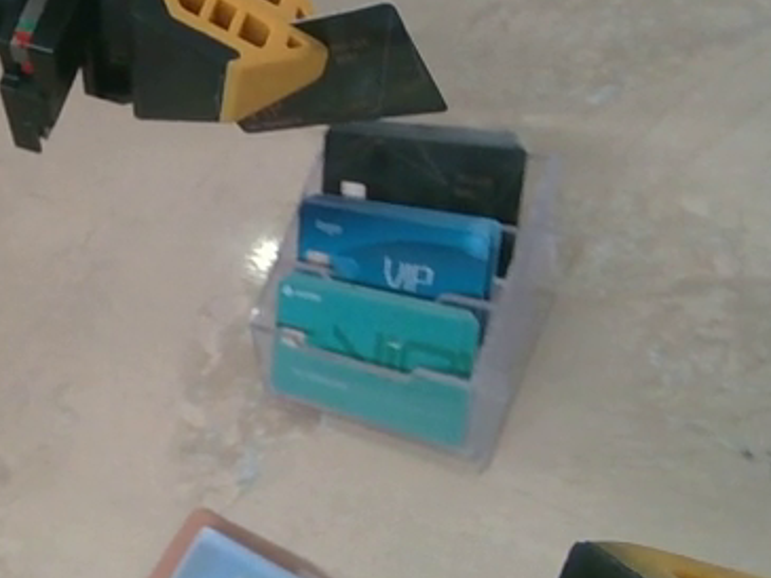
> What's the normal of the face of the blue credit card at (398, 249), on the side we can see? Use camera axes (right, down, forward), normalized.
x=-0.42, y=0.10, z=-0.90
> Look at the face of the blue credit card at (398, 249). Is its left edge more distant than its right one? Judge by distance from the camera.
Yes
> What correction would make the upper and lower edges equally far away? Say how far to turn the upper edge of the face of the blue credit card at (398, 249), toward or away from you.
Turn it 4° away from me
